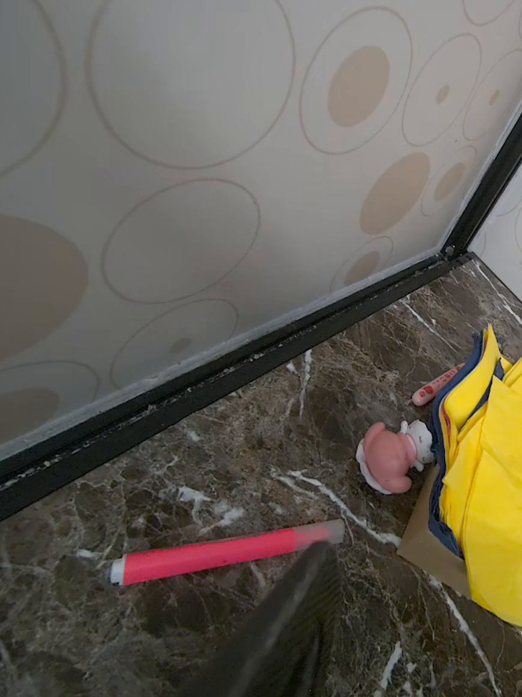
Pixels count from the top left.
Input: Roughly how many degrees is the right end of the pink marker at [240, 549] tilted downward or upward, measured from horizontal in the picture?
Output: 12 deg upward
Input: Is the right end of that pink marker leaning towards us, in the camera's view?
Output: no
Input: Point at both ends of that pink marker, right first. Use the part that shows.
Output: [344, 528] and [110, 576]
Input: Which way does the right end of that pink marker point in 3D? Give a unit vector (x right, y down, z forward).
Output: [0.98, 0.07, 0.17]
